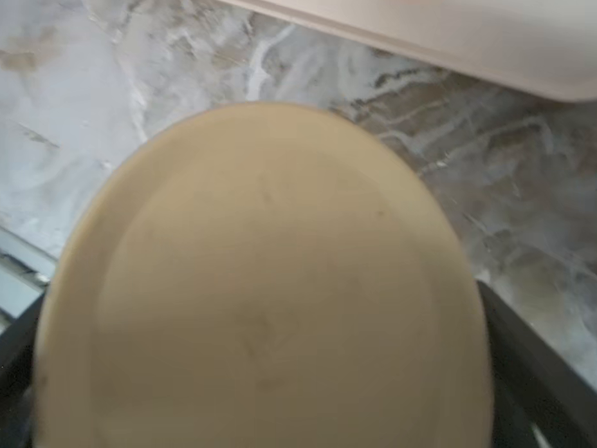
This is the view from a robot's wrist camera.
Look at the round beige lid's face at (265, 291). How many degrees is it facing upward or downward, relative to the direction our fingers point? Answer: 39° upward.
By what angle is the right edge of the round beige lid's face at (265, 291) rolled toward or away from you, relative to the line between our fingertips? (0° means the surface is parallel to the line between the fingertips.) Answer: 1° toward me.
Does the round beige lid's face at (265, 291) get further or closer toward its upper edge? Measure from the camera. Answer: Closer.
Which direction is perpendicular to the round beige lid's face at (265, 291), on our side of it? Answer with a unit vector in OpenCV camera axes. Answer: (0.04, 0.13, -0.99)
